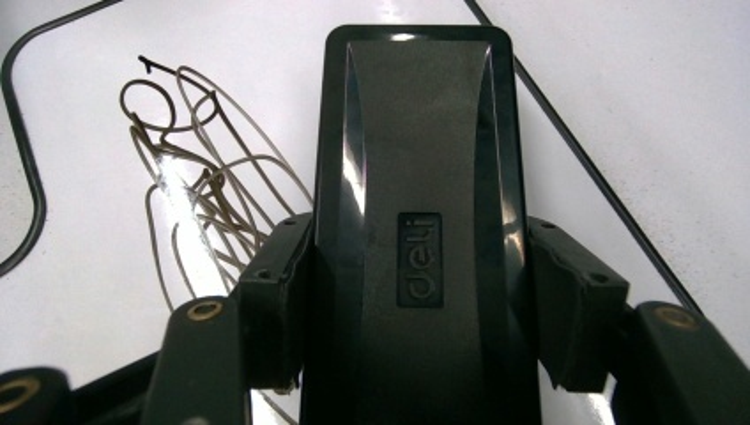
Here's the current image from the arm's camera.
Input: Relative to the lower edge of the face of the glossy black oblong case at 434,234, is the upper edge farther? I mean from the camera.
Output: yes
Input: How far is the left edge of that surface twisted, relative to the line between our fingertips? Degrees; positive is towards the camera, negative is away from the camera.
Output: -4
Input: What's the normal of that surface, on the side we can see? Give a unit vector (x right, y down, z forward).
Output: [-0.06, -0.24, -0.97]
